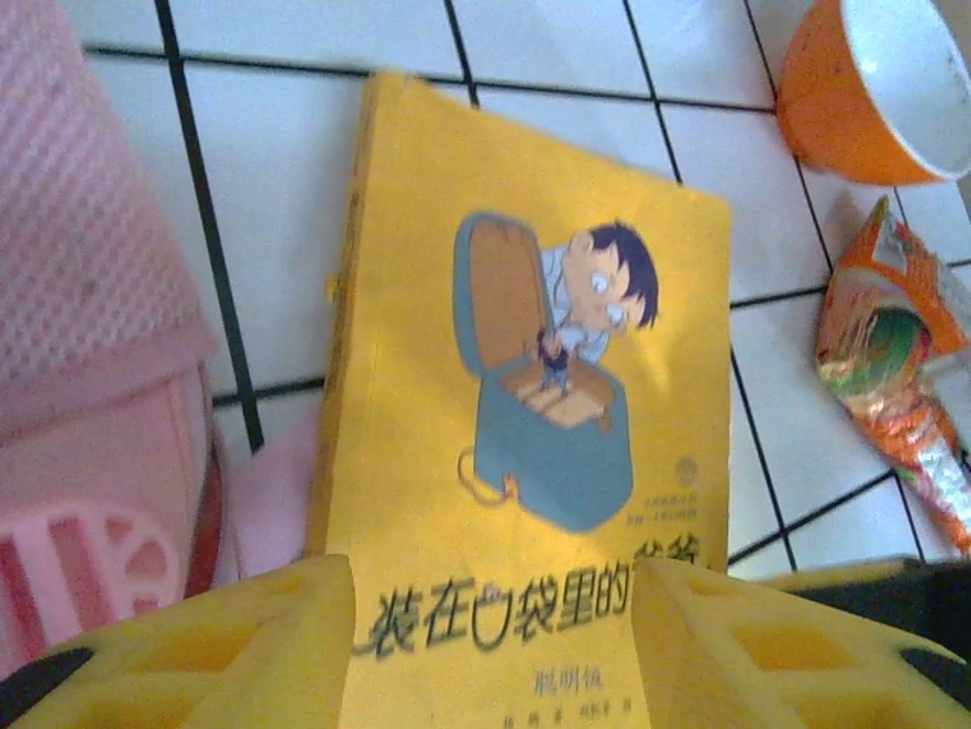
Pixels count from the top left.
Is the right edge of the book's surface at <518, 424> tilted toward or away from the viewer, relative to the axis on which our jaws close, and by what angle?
31 deg away

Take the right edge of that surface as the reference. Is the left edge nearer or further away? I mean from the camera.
Nearer

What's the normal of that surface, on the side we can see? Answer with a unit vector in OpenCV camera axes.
x=0.52, y=-0.18, z=-0.84

